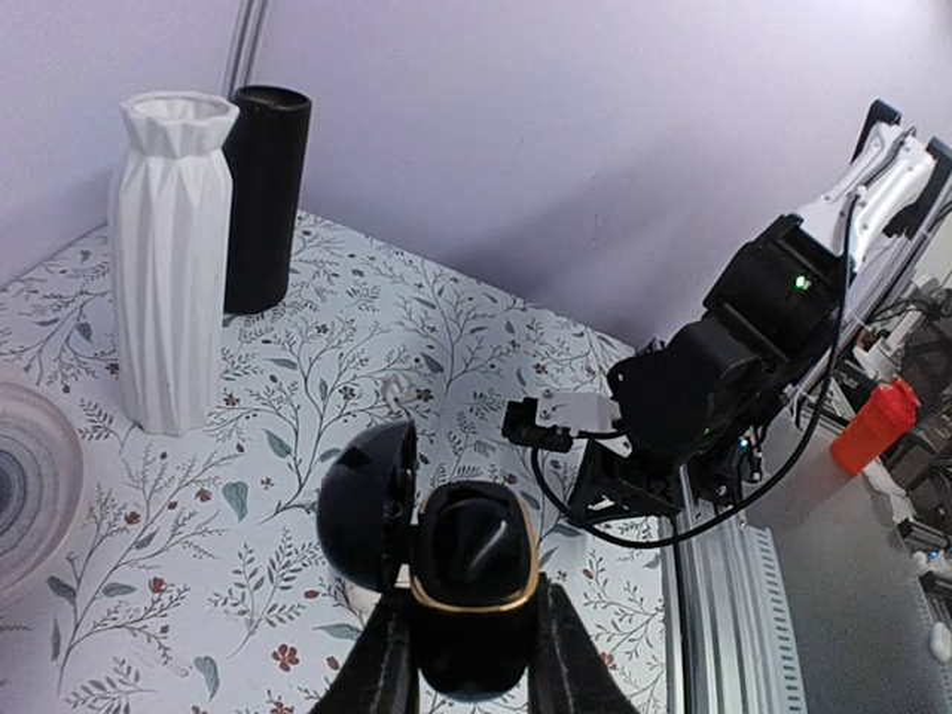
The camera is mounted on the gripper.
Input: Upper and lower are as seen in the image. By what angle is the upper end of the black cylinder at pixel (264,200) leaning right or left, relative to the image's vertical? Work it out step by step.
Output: Ends: upper (275,87); lower (260,313)
Result: Right by 4 degrees.
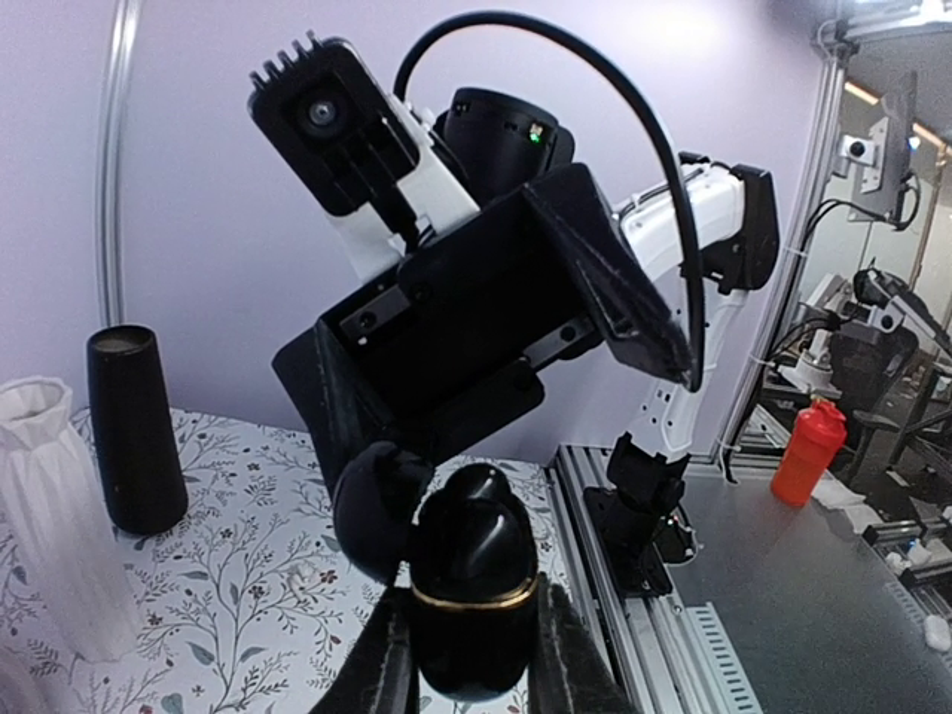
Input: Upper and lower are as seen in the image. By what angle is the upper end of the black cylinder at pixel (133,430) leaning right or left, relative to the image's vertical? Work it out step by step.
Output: Ends: upper (119,326); lower (155,533)
Result: Left by 10 degrees.
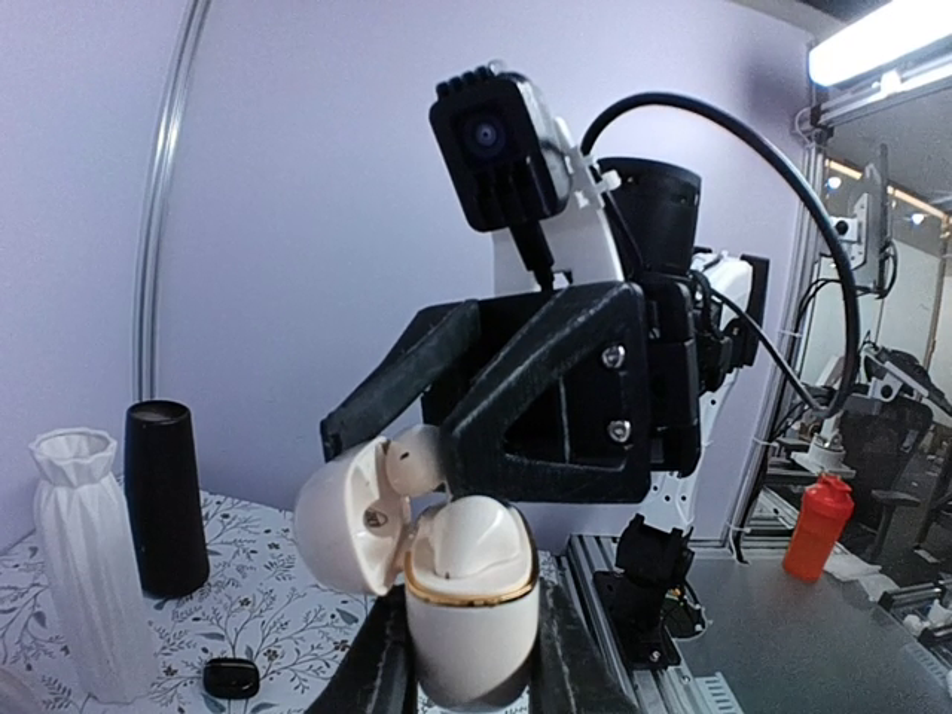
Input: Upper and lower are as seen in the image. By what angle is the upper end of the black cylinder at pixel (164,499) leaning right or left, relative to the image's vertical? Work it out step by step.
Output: Ends: upper (156,400); lower (180,597)
Result: Left by 7 degrees.
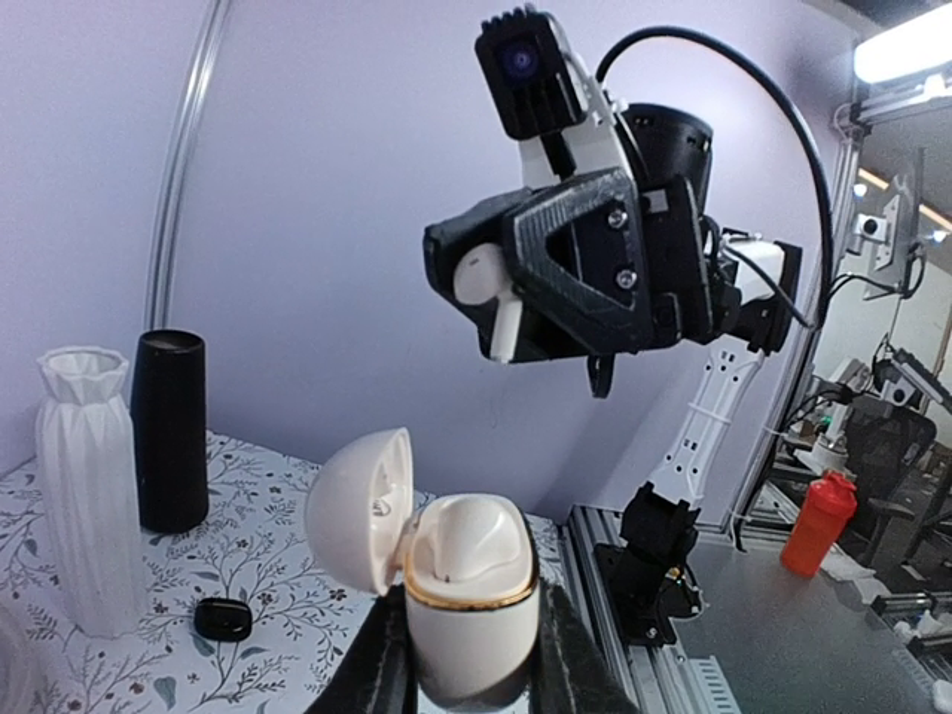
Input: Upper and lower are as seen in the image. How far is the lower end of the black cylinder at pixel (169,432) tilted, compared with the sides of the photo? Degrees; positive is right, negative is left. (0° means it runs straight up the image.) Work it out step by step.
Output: Ends: lower (173,533); upper (173,331)
Result: 0
